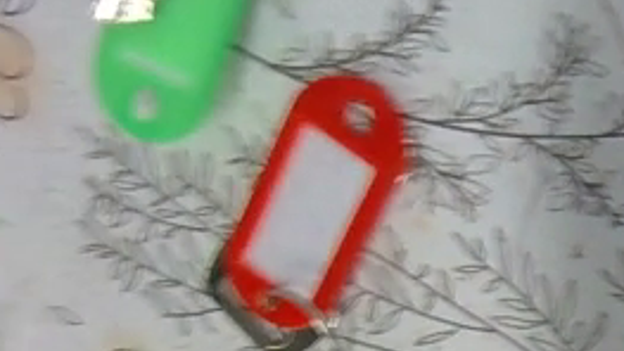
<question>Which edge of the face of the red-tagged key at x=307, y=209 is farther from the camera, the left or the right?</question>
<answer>The left edge</answer>
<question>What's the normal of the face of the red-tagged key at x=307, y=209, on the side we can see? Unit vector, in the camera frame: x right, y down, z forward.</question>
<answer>(-0.48, 0.05, -0.87)</answer>
